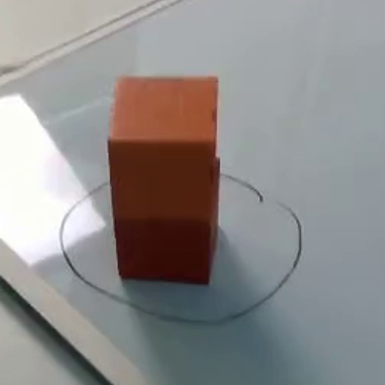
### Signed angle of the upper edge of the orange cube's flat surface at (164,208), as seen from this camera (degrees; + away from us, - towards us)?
-46

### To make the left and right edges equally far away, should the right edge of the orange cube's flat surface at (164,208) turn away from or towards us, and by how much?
turn it away from us by 3°

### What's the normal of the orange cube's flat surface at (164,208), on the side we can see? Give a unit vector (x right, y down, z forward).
x=-0.02, y=0.70, z=-0.71

